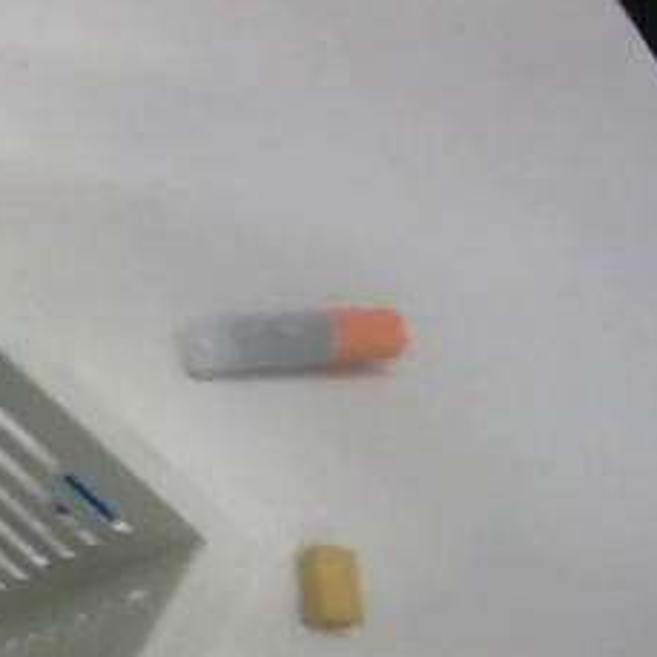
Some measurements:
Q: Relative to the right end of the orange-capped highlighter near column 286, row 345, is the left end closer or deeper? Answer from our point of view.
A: closer
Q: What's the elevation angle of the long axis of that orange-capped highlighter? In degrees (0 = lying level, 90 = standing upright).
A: 9°
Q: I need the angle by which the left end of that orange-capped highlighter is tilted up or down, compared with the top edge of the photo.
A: down by 4°
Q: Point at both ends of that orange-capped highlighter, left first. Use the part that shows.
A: column 176, row 354 and column 405, row 336
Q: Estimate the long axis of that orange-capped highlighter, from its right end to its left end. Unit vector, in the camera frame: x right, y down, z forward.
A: [-0.77, 0.01, -0.64]
